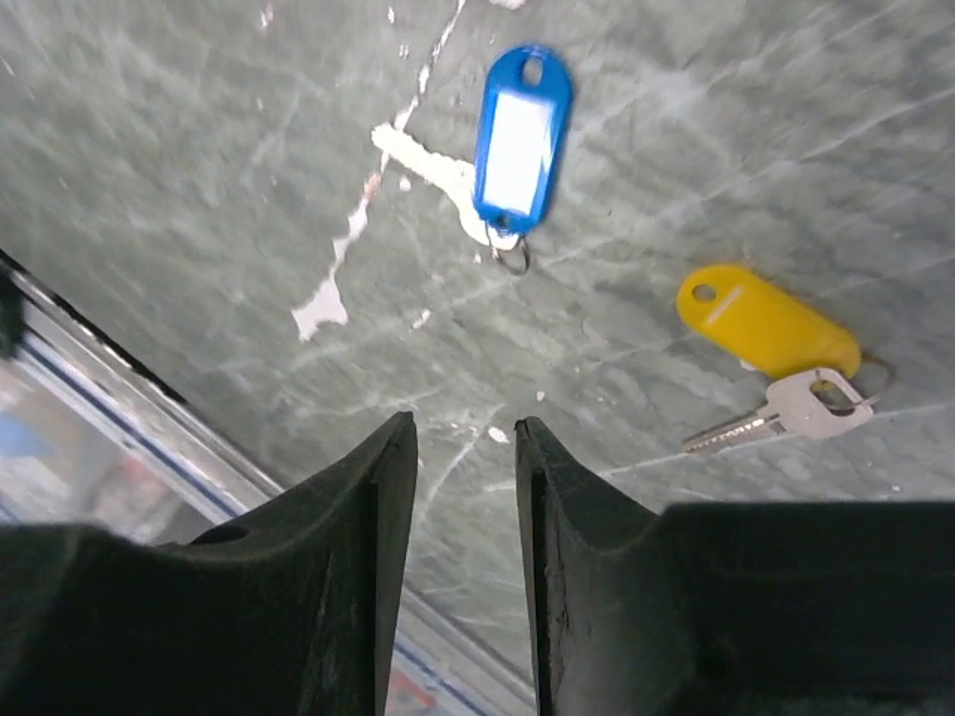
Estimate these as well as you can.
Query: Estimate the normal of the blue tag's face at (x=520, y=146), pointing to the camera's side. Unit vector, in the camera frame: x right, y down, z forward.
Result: x=-0.40, y=0.50, z=-0.77
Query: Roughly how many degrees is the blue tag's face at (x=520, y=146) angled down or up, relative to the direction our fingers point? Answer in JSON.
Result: {"direction": "up", "degrees": 18}
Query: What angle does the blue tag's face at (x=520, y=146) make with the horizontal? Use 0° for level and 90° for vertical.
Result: 4°
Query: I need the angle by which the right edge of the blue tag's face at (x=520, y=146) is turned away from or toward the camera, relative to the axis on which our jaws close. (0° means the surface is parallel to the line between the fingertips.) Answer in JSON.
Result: {"direction": "toward", "degrees": 22}
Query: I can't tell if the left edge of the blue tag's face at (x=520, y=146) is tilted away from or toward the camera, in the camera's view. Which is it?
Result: Away
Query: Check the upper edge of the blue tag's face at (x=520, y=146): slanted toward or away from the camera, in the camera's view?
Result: Toward
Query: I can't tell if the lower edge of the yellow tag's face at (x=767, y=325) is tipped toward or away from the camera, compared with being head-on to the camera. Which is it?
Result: Away
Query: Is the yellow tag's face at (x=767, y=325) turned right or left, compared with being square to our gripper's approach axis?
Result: Left
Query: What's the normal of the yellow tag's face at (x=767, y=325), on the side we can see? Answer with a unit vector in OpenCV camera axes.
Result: x=-0.40, y=0.53, z=-0.75
